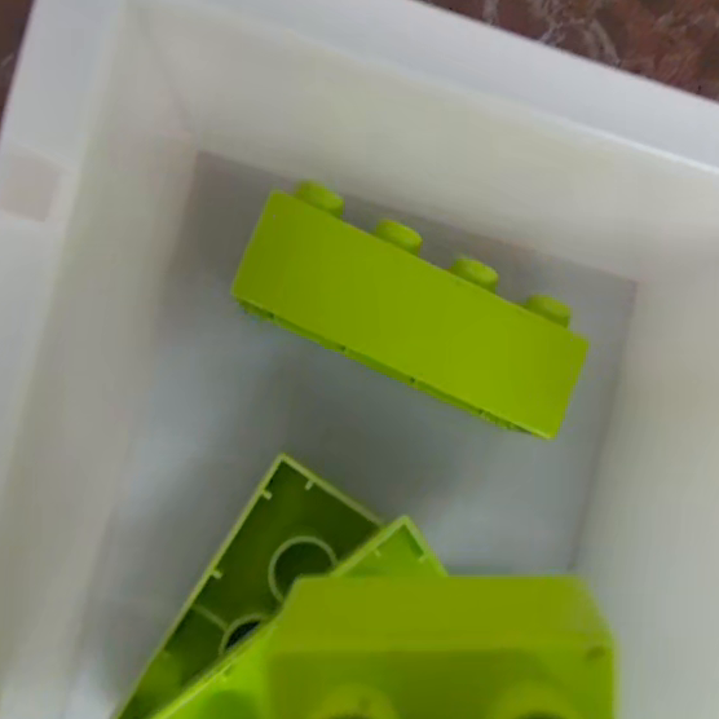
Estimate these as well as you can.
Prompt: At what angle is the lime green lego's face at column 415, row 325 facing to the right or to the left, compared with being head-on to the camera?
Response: 8° right

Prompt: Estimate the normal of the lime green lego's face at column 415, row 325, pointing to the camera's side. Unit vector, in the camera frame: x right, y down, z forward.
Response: x=0.08, y=-0.01, z=-1.00

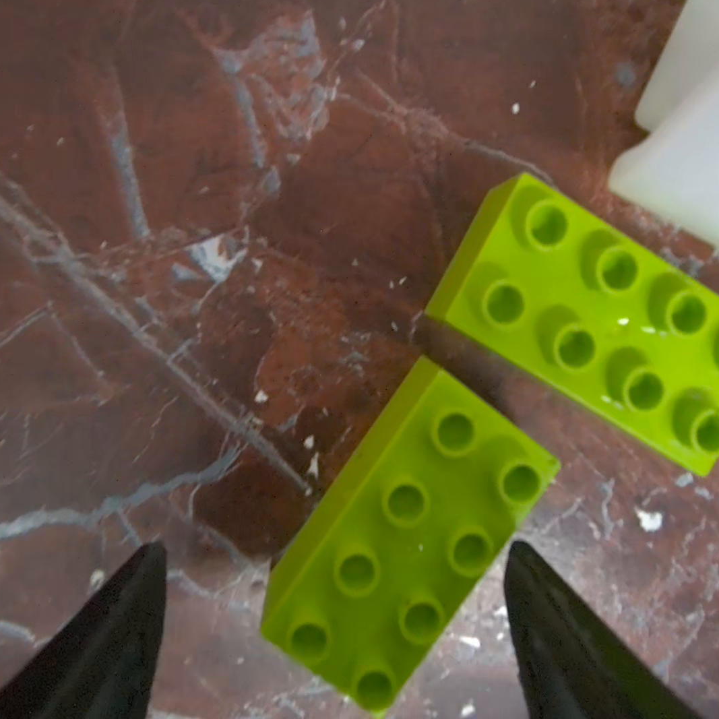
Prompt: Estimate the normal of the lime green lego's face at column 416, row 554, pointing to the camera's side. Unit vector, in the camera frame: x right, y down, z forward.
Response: x=0.05, y=0.13, z=-0.99

